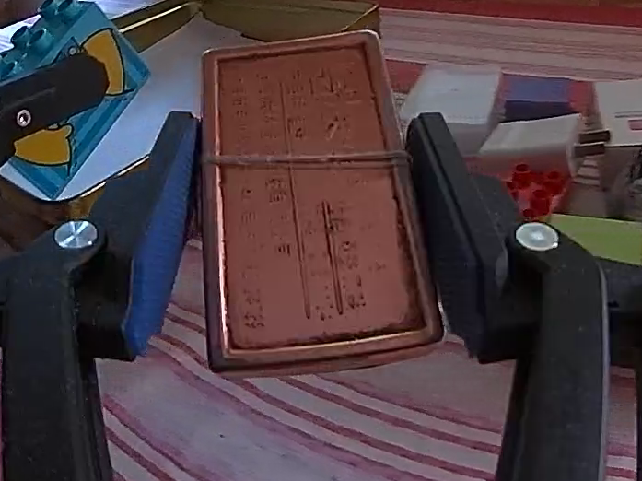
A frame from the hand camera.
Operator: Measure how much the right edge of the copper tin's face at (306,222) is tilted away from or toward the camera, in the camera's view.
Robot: toward by 4 degrees
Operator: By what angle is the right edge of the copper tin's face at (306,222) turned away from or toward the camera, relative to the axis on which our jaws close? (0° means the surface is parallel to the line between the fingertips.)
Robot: toward by 5 degrees
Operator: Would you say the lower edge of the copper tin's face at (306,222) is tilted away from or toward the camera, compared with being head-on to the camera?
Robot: toward
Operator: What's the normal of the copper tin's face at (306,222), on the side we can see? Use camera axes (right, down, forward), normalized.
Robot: (-0.05, -0.37, -0.93)
